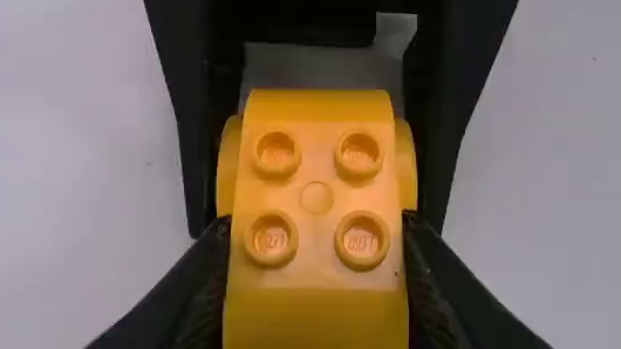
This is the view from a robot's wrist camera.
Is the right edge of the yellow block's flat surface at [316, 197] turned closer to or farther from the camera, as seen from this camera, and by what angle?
0 degrees
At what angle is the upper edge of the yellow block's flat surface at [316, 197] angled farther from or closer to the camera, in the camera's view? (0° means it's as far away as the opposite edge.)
farther by 18 degrees
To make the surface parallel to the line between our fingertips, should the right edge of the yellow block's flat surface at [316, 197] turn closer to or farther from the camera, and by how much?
0 degrees
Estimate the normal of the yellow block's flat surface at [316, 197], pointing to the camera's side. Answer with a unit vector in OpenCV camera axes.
(-0.02, -0.35, -0.94)
